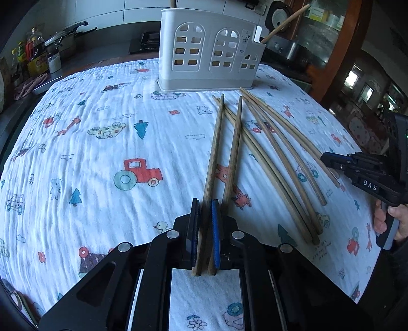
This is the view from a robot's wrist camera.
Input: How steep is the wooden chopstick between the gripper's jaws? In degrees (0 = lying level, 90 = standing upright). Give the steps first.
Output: Ends: upper (222, 94); lower (195, 275)
Axis, lower to upper (right, down, forward): [0.14, -0.79, 0.59]
Up: [0.15, -0.60, -0.79]
Result: 2°
